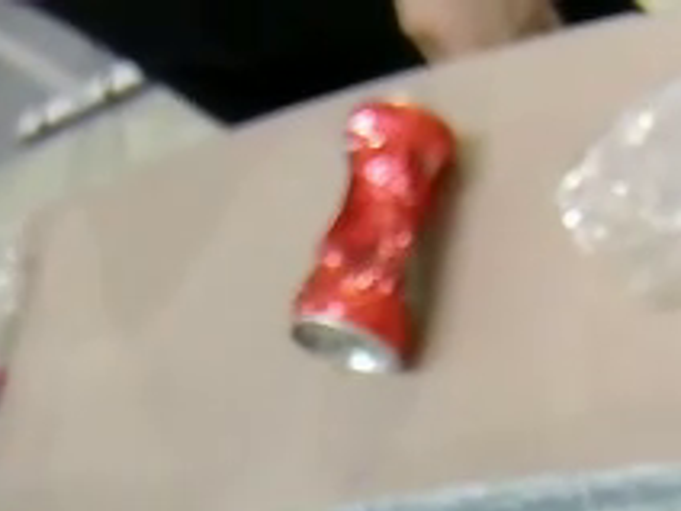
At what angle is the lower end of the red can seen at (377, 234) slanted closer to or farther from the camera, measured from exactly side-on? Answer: 24 degrees closer.
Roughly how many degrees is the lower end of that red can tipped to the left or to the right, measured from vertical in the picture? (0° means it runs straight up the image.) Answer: 15 degrees left.
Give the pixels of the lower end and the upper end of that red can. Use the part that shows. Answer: (340, 366) and (412, 103)
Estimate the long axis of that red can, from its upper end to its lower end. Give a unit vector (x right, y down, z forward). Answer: [-0.26, 0.89, -0.38]
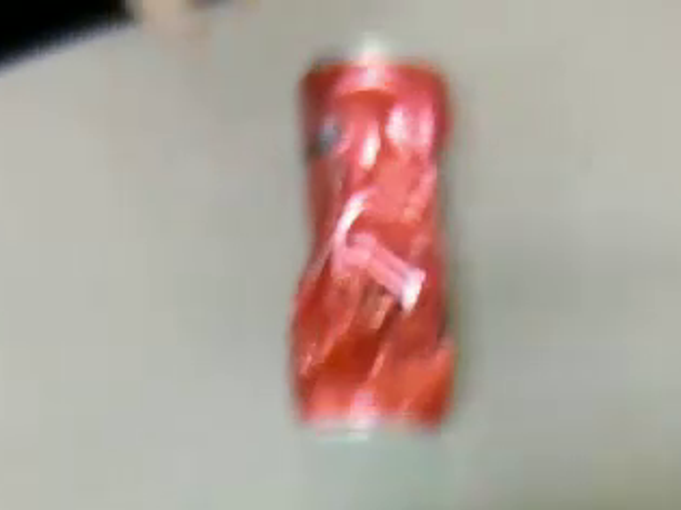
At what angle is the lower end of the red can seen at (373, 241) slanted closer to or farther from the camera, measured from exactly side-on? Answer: 9 degrees closer.
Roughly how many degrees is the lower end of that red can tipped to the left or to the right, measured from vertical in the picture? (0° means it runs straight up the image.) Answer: 1 degree left.
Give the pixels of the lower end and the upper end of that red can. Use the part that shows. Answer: (369, 429) and (377, 55)
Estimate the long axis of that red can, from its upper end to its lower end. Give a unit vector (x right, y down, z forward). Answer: [-0.02, 0.99, -0.12]
